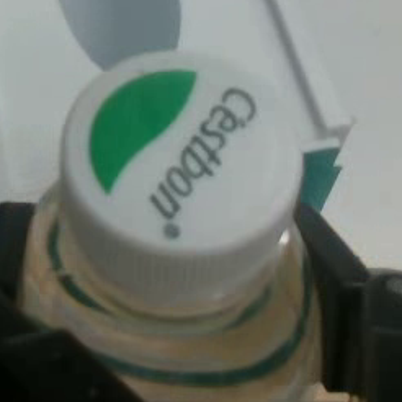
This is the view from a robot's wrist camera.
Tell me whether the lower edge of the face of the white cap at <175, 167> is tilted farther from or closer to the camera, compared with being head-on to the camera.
Closer.
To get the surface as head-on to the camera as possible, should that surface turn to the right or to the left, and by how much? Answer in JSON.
{"turn": "left", "degrees": 5}
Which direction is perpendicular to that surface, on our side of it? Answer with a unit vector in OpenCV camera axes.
x=0.09, y=-0.44, z=-0.89
